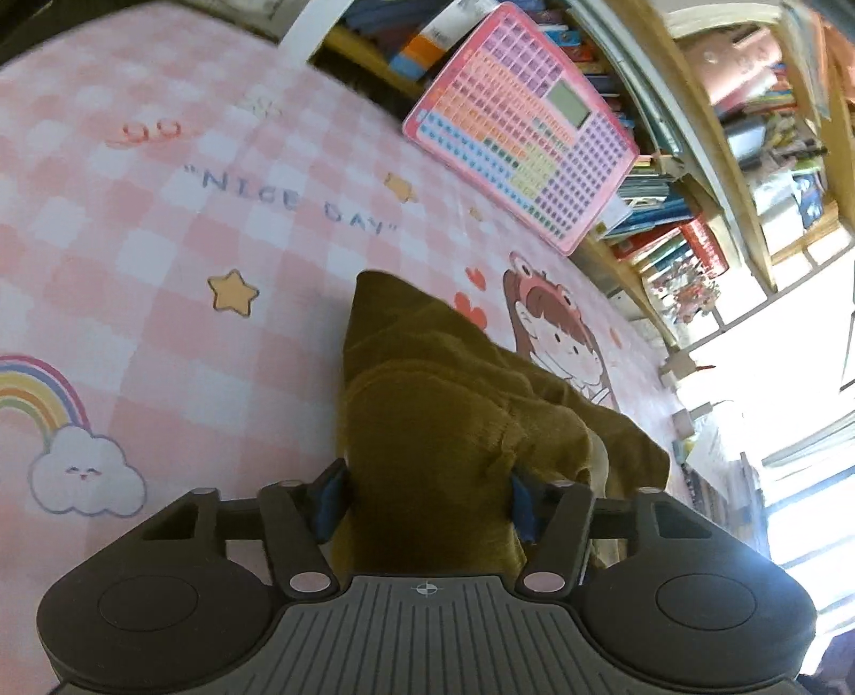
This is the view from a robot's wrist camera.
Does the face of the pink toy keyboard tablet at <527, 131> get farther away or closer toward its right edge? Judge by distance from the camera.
Farther away
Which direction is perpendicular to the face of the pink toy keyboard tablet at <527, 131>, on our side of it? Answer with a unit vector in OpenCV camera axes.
[0.36, 0.54, -0.76]
